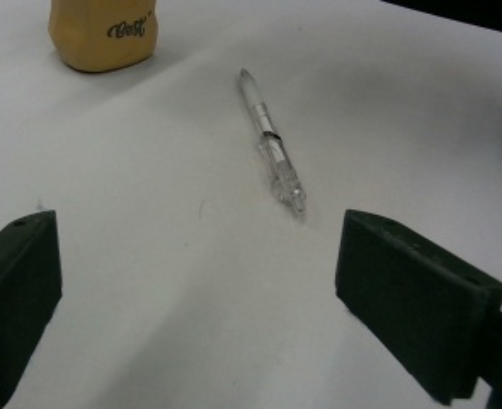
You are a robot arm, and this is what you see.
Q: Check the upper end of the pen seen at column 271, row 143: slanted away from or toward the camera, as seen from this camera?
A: away from the camera
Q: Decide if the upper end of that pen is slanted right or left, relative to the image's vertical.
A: left
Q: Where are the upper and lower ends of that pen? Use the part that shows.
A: column 243, row 69 and column 298, row 216
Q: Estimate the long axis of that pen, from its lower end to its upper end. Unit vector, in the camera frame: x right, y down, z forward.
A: [-0.20, -0.76, 0.62]
